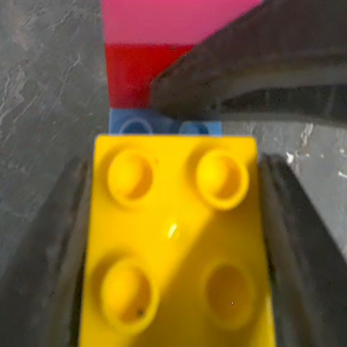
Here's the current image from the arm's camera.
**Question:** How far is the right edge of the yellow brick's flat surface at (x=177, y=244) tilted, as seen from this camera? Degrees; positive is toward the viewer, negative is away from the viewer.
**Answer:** -3

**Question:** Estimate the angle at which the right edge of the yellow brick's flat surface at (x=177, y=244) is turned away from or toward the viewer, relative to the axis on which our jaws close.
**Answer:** 3° away

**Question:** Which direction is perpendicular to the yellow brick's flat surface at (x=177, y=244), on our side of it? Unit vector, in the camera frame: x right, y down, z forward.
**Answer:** (0.05, -0.17, -0.98)

